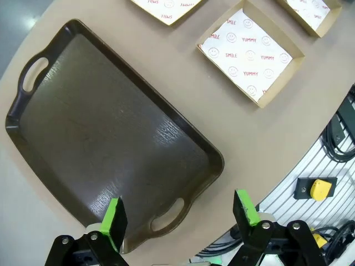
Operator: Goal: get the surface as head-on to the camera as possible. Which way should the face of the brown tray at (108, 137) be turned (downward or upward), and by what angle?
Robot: Turn it up by 8°
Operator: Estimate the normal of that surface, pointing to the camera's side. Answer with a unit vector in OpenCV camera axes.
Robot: [-0.06, 0.11, -0.99]
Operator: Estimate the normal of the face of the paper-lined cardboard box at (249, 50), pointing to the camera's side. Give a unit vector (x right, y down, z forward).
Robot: [-0.02, 0.09, -1.00]
